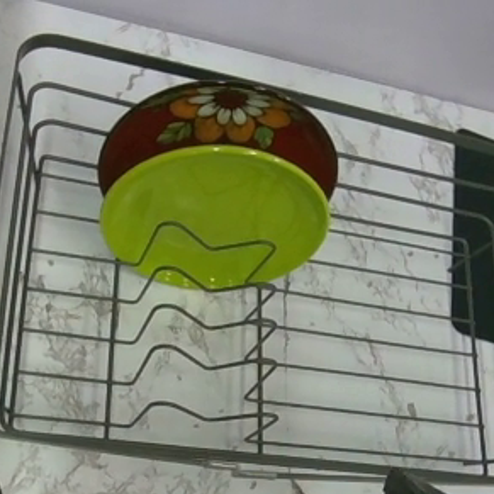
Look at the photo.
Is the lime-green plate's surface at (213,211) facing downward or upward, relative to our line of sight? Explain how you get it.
Normal (right, down, forward): x=0.05, y=0.78, z=-0.63
Result: down
